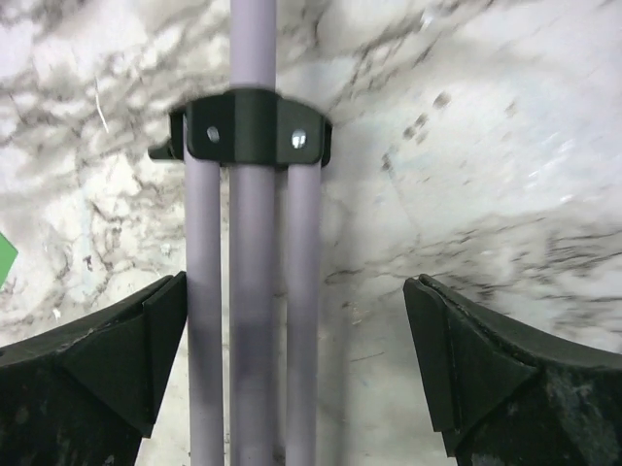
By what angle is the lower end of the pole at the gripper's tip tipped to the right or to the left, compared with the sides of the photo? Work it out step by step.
Ends: lower (301, 465); upper (303, 164)
Result: 0°.

